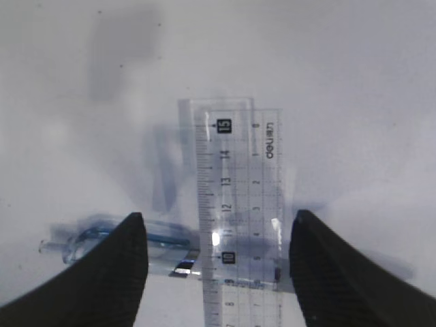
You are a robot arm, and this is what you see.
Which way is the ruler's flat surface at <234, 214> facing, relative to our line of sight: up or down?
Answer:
down
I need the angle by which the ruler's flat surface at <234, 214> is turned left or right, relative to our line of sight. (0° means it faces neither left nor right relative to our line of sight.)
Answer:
0°
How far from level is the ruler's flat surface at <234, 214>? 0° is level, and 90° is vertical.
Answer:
8°
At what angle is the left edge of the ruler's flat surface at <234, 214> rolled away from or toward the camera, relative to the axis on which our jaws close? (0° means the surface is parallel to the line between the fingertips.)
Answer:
away from the camera by 4°
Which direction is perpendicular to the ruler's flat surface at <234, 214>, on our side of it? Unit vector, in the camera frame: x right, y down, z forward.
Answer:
[-0.04, 0.32, -0.95]
